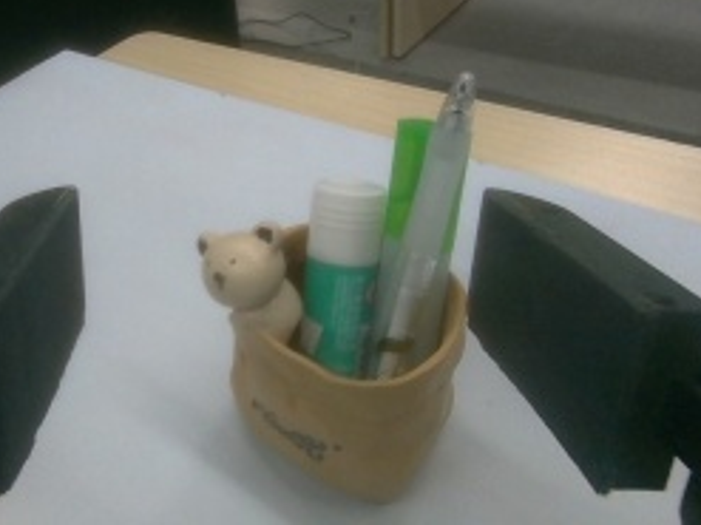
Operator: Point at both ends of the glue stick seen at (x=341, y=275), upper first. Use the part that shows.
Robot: (x=349, y=181) and (x=333, y=372)
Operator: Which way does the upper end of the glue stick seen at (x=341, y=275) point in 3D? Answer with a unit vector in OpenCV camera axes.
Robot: (0.09, -0.96, -0.28)
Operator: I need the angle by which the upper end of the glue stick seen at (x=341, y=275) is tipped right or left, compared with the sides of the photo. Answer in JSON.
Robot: {"direction": "right", "degrees": 5}
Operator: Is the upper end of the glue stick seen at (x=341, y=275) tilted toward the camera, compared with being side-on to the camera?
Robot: Yep
